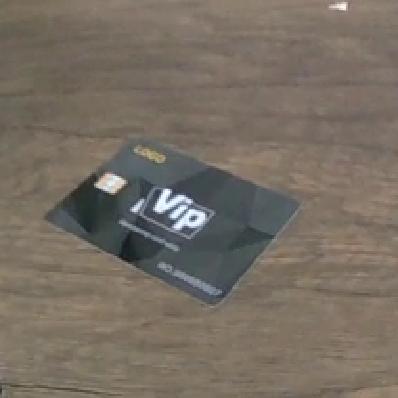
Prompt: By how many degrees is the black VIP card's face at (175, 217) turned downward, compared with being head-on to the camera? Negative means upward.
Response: -44

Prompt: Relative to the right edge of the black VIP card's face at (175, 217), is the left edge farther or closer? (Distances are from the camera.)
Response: Farther

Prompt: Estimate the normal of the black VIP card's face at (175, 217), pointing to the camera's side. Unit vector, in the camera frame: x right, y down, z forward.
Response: x=-0.18, y=-0.70, z=-0.69

